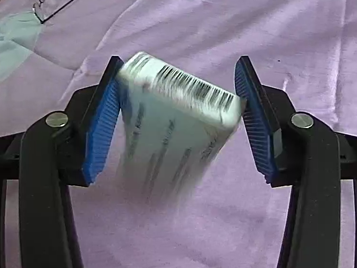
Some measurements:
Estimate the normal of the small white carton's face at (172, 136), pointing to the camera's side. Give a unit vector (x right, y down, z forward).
[-0.26, 0.58, -0.77]
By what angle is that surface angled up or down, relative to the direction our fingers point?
Up by 6 degrees.
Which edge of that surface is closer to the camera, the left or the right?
The right edge.
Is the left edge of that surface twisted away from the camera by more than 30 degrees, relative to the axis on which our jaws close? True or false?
False.
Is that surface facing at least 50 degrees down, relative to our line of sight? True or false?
False.
